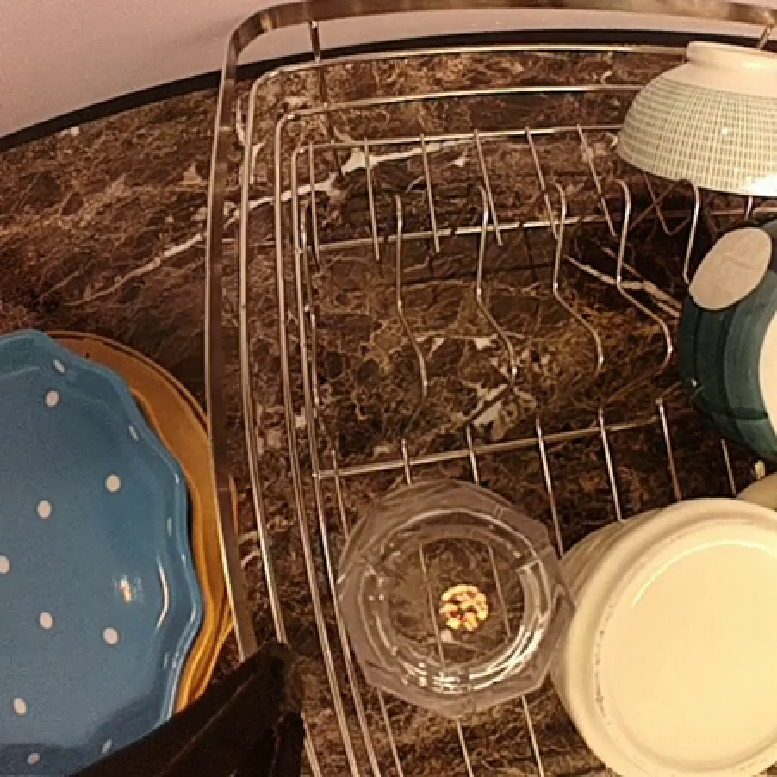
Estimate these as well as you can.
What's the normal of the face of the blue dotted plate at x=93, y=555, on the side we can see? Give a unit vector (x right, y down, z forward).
[-0.02, -0.27, -0.96]
